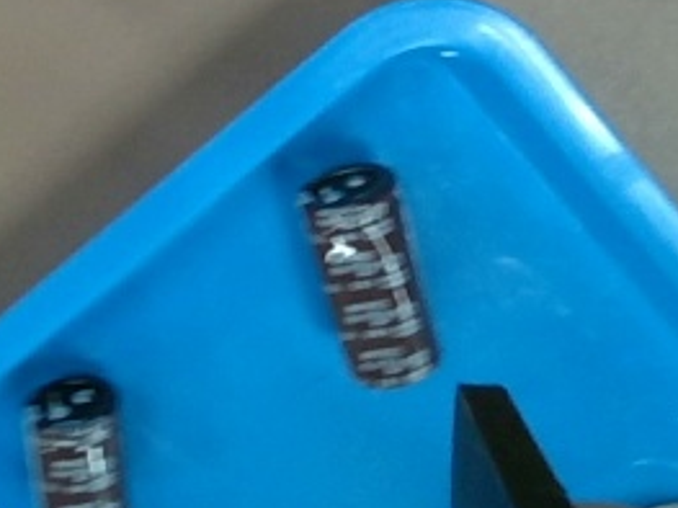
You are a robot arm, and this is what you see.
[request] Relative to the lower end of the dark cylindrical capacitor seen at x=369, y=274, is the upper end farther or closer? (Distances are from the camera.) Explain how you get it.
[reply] Ends: upper x=344, y=167; lower x=396, y=386
Axis, lower to upper (right, down, forward): (-0.21, -0.87, -0.44)
Result: closer
